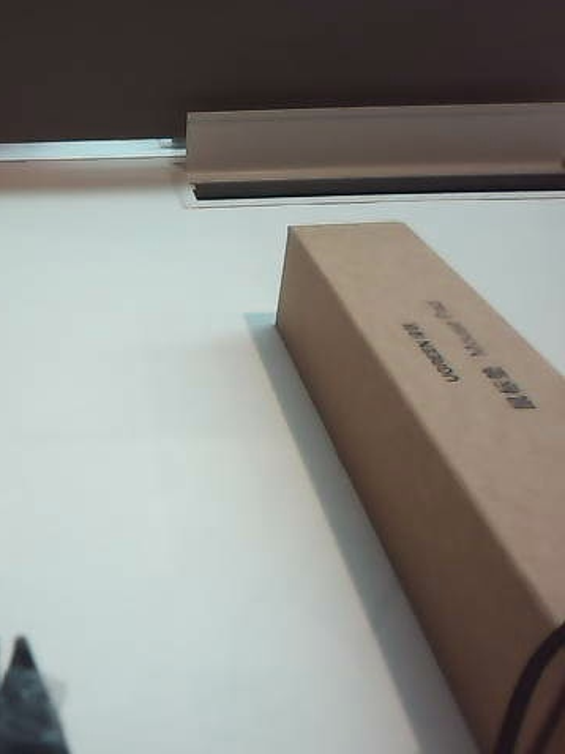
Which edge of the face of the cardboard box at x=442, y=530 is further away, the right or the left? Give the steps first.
Normal (right, down, forward): (-0.97, 0.02, -0.26)
Result: left

